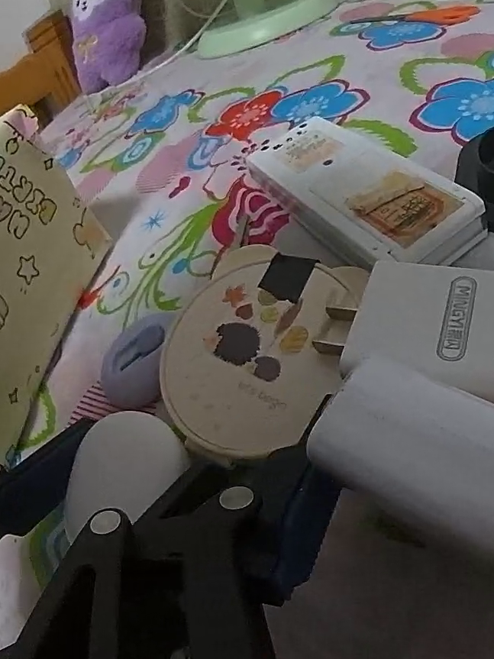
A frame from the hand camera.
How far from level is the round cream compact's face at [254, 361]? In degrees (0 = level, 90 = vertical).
6°

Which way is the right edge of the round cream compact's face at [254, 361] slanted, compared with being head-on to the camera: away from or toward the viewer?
Toward

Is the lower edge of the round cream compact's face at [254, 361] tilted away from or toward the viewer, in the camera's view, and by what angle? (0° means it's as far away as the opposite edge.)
31° toward

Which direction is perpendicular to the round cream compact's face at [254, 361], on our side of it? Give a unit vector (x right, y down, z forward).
[-0.38, -0.53, -0.76]

